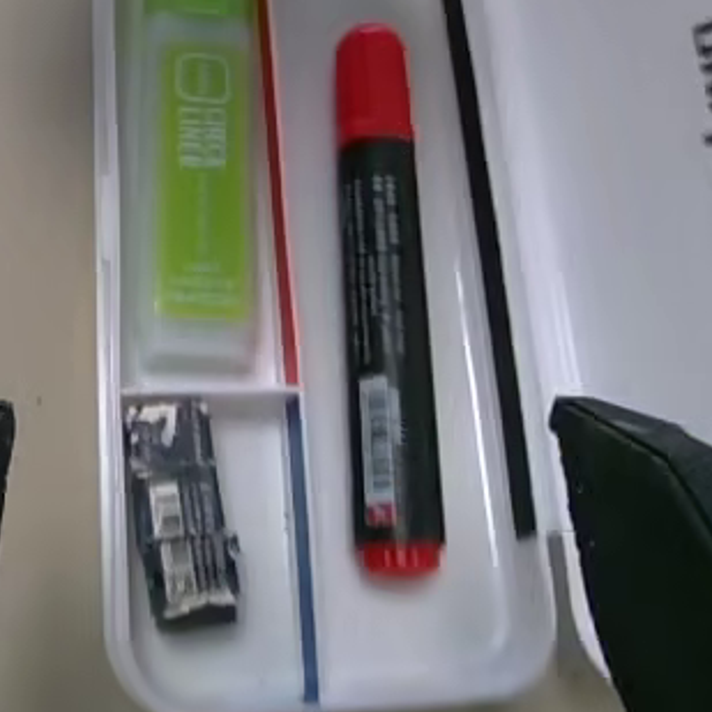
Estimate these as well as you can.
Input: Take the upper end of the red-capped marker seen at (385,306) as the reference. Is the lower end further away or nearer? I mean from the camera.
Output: nearer
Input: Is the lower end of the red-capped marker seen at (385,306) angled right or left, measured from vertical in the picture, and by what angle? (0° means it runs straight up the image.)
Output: right by 3°
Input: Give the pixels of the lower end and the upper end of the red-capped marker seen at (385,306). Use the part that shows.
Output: (397,577) and (370,25)
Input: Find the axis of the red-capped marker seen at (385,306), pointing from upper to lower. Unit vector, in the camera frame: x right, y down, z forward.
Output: [0.04, 0.96, -0.29]
